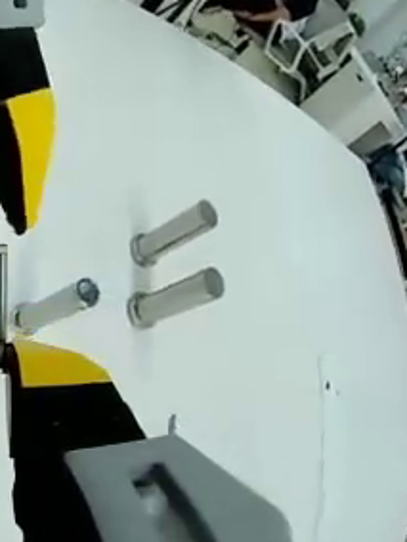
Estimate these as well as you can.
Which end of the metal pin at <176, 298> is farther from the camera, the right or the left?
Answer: left
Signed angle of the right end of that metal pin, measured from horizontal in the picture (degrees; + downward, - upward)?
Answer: -20
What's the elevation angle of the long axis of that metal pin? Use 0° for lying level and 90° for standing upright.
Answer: 88°
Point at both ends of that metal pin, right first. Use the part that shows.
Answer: <223, 280> and <127, 315>
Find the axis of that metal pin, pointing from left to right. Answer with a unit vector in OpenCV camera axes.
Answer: [0.76, -0.30, -0.58]
